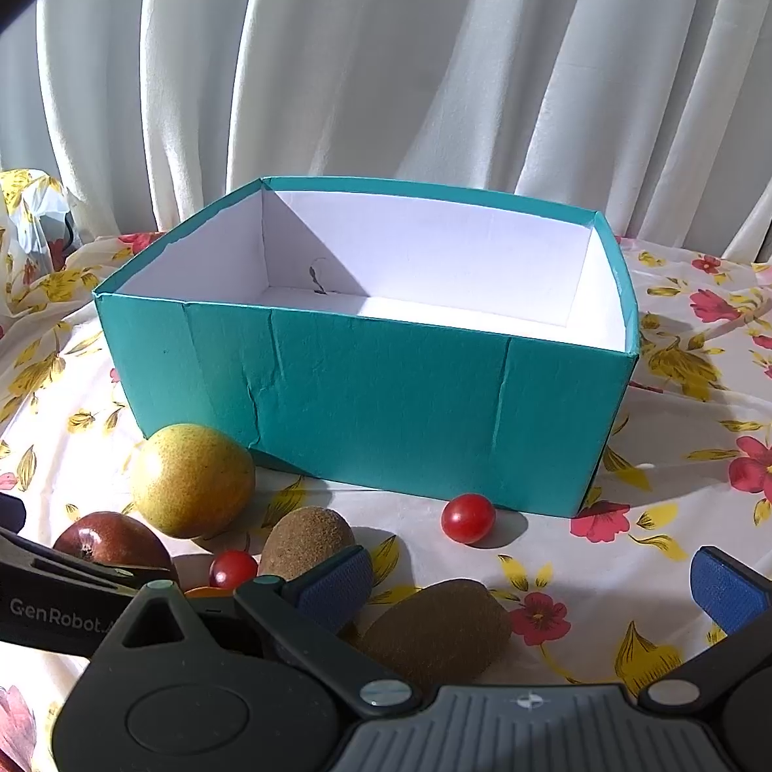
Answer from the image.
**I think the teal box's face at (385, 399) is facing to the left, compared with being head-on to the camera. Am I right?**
Yes

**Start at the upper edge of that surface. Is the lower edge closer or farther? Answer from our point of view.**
Farther

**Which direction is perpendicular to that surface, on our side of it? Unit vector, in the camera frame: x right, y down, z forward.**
(-0.25, 0.61, -0.75)

